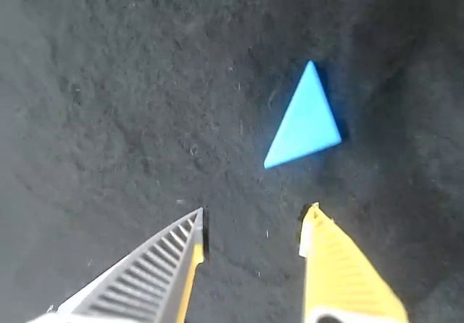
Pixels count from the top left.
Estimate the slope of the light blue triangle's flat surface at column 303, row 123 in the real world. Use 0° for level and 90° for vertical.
2°
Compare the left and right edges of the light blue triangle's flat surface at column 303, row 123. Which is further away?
Left
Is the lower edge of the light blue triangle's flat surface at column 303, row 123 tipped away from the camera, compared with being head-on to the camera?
Yep
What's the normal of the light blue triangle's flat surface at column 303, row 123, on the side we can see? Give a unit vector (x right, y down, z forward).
[-0.38, 0.28, -0.88]
